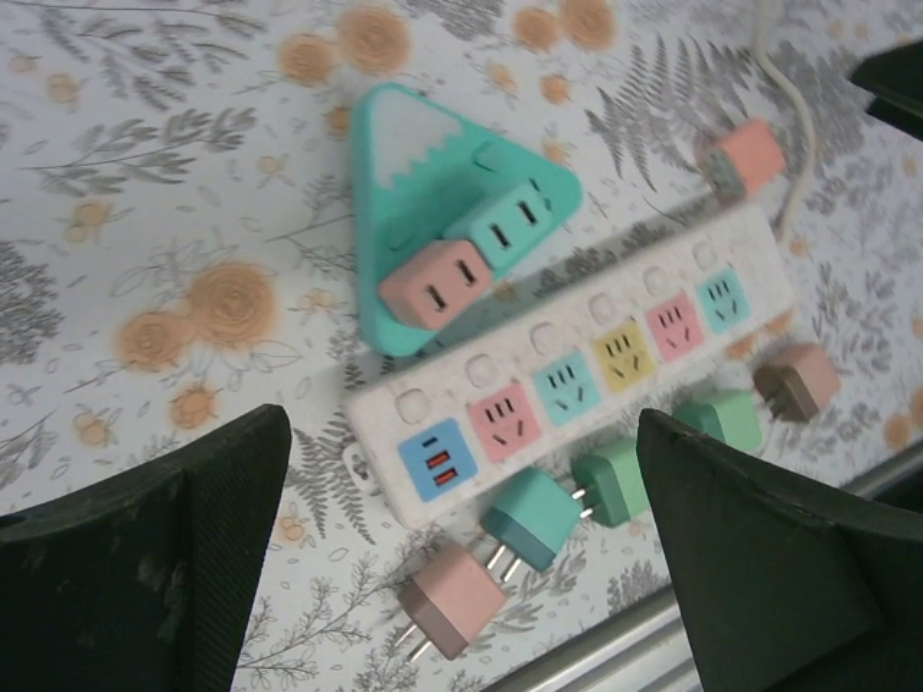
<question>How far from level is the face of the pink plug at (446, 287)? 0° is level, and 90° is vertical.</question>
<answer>10°</answer>
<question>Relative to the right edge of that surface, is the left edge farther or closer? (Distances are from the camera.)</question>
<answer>Closer</answer>
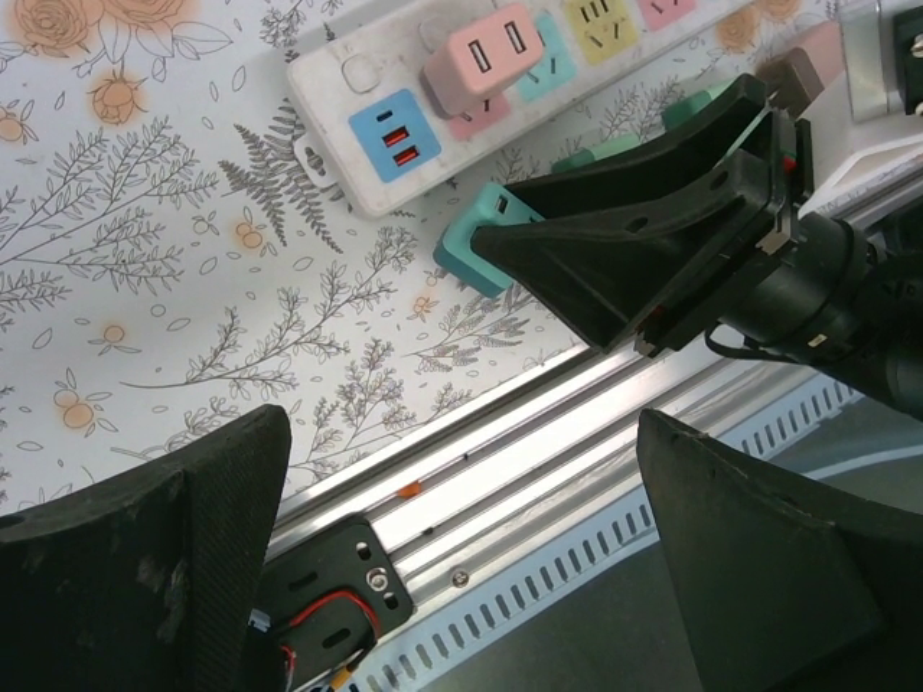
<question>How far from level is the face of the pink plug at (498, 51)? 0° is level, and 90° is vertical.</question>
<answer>1°</answer>
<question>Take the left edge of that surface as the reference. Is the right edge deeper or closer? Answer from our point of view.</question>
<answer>Deeper</answer>
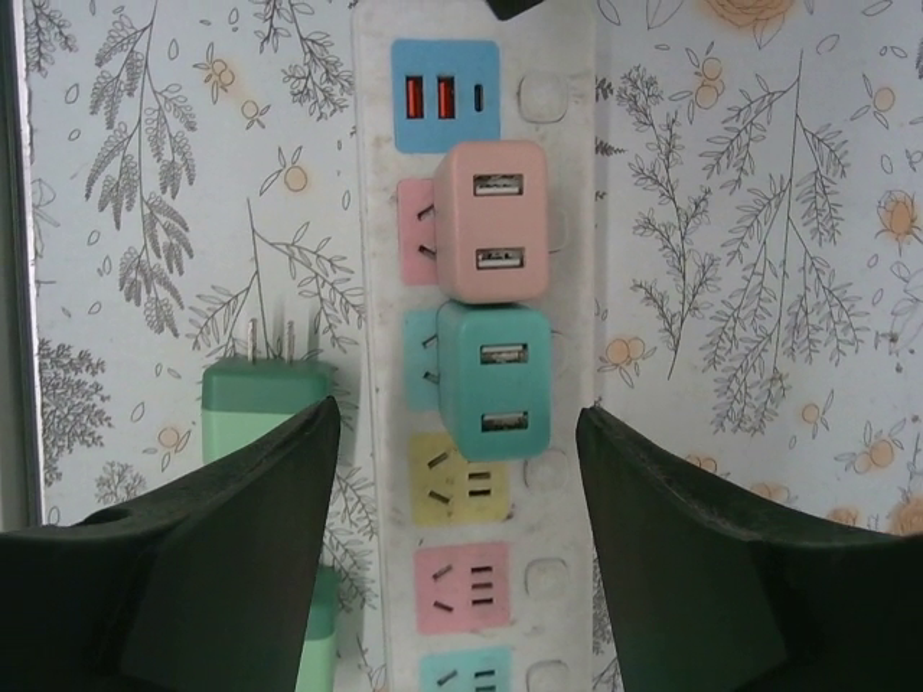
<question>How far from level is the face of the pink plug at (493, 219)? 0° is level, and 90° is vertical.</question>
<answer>1°</answer>
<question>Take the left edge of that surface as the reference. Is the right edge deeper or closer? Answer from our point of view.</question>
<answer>Deeper</answer>
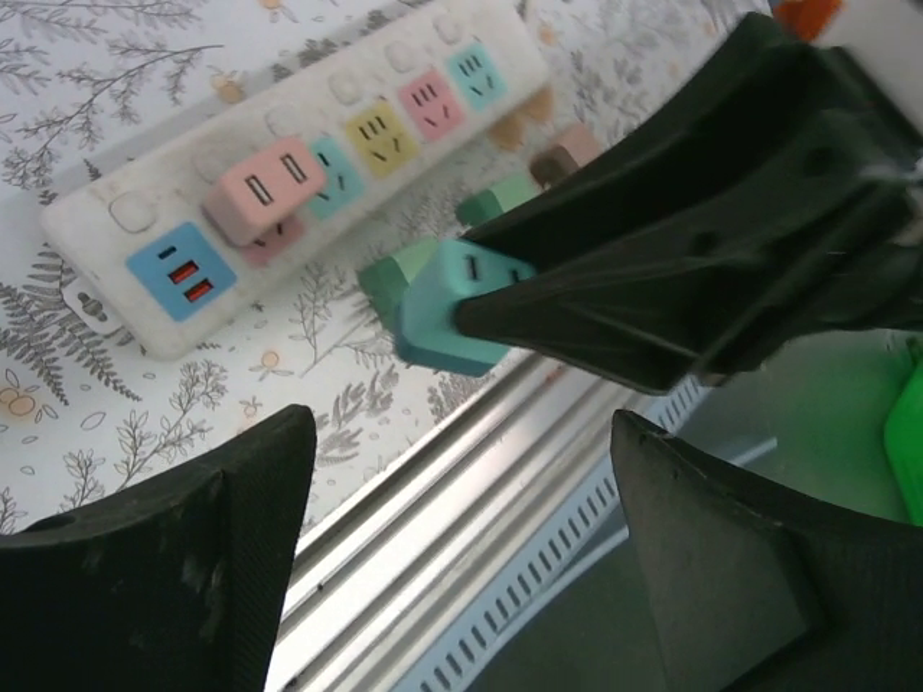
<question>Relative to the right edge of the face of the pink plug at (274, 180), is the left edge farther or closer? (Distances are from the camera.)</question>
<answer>Closer</answer>
